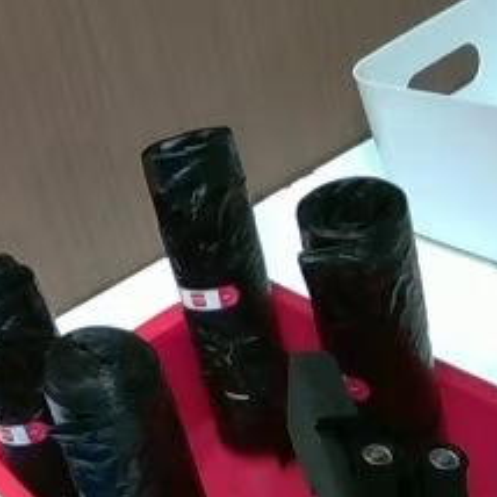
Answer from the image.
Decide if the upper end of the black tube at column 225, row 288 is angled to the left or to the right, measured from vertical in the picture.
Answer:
Left.
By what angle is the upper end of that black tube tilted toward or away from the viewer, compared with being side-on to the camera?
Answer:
Toward by 27°.
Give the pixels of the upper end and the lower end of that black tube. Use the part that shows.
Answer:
column 185, row 133 and column 267, row 455
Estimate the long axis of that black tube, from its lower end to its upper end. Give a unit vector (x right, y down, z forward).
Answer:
(-0.21, -0.89, -0.41)
